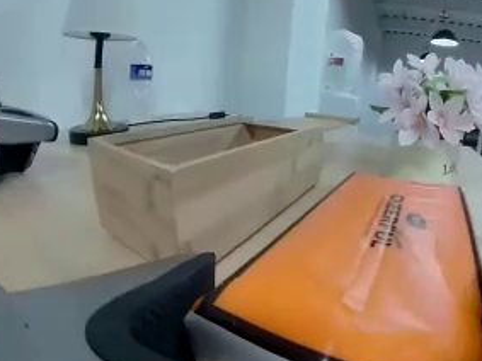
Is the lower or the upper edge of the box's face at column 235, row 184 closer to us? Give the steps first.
Normal (right, down, forward): x=0.77, y=0.25, z=-0.59
Result: the upper edge
